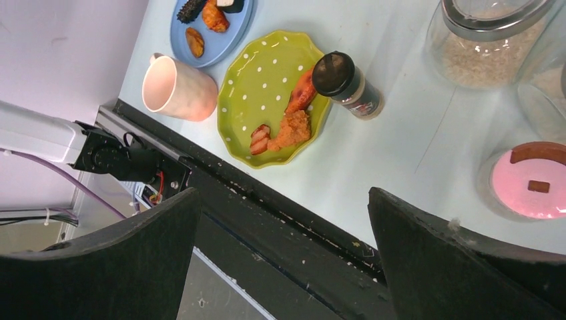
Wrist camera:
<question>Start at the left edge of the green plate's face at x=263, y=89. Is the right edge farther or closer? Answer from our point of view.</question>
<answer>closer</answer>
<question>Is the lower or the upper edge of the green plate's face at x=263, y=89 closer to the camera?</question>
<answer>the lower edge</answer>
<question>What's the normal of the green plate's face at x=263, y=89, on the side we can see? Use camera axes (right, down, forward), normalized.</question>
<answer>(-0.55, -0.10, -0.83)</answer>
